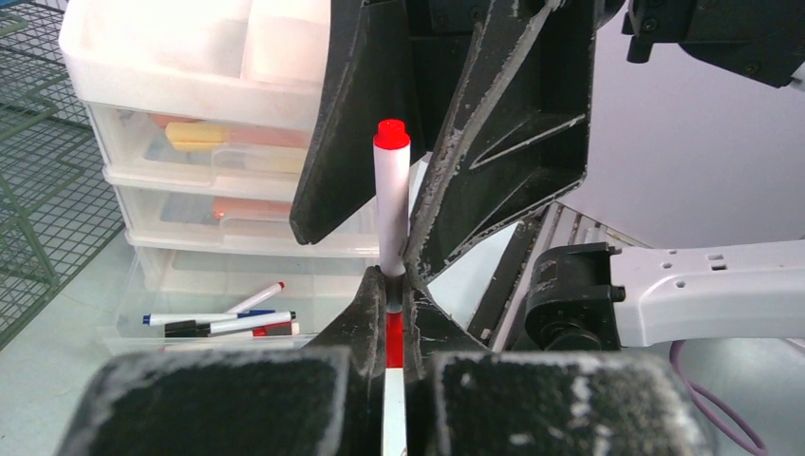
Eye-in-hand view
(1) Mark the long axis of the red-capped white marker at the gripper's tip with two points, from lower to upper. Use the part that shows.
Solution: 392,287 and 393,120
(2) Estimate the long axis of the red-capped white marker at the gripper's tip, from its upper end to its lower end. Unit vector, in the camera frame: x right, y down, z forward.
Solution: [-0.02, 0.83, 0.56]
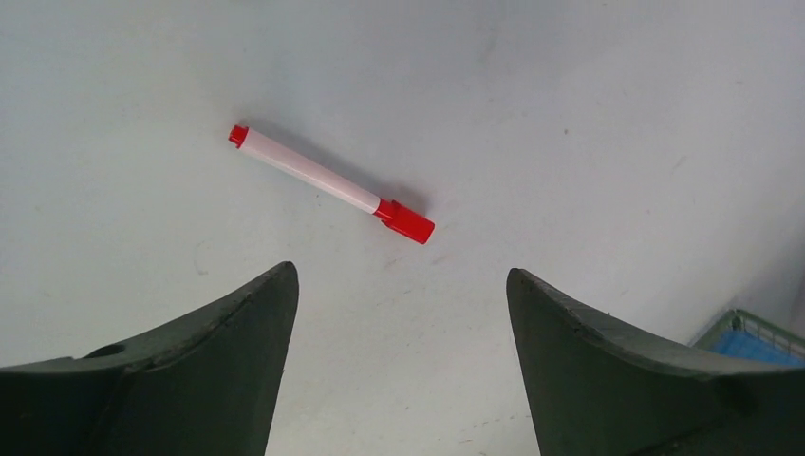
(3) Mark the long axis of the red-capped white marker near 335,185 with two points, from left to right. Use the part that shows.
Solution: 231,131 and 431,234
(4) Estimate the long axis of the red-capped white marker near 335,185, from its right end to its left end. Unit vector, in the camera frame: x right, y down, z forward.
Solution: [-0.78, -0.39, -0.49]
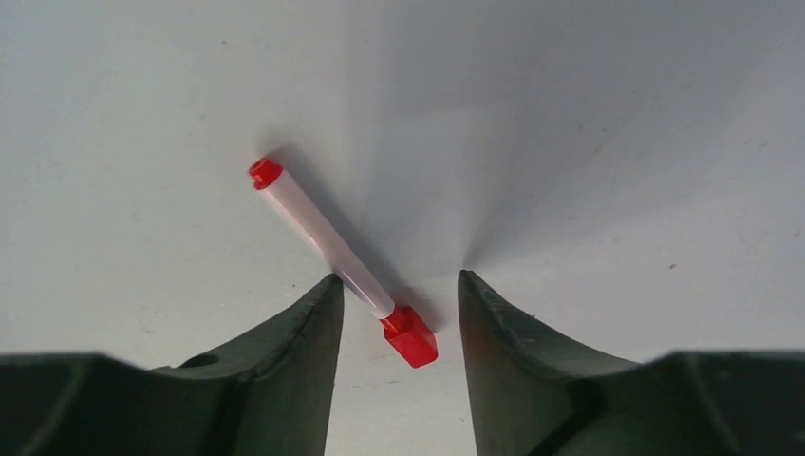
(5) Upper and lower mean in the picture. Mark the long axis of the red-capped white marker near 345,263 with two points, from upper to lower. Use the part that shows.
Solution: 255,162 and 432,361
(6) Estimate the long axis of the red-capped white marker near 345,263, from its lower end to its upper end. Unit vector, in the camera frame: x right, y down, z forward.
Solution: [-0.52, -0.70, -0.49]
